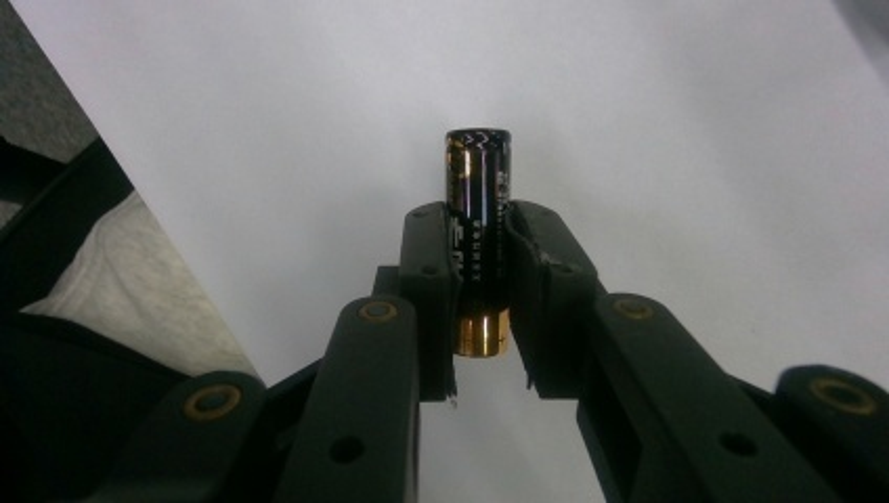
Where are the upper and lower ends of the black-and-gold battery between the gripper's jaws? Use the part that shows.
(474, 129) and (485, 355)
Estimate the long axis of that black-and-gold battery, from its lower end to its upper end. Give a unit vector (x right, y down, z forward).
x=-0.06, y=-0.99, z=-0.14
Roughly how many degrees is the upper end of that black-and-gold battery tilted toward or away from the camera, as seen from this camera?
8 deg toward the camera.
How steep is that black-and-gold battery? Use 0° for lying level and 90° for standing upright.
2 deg.
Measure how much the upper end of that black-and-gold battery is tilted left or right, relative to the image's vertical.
3 deg left.
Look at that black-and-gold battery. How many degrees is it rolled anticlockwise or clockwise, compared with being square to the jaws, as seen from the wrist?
4 deg anticlockwise.
